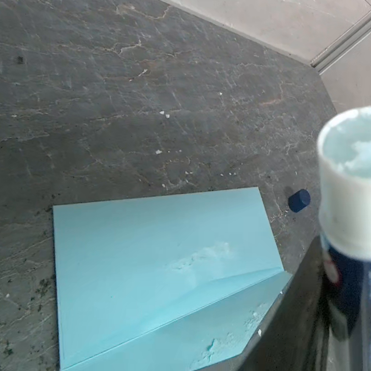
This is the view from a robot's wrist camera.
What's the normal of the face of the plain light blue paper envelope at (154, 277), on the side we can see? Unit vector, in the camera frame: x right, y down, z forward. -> [0.51, -0.44, -0.74]
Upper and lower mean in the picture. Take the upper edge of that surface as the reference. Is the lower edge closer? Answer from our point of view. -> yes
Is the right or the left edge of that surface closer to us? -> left
